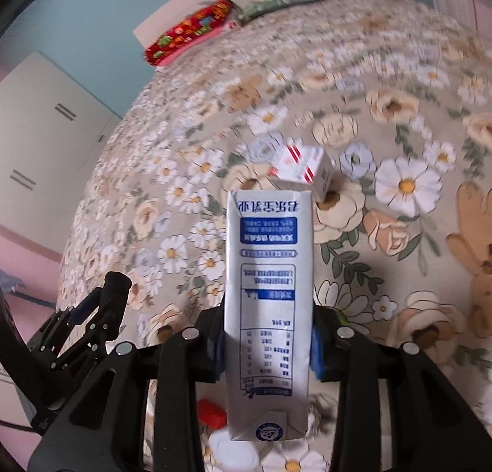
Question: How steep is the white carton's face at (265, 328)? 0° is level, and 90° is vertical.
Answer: 24°

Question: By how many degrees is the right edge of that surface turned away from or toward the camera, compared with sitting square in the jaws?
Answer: 2° toward

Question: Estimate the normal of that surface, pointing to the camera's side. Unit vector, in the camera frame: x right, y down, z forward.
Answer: [-0.13, -0.29, -0.95]

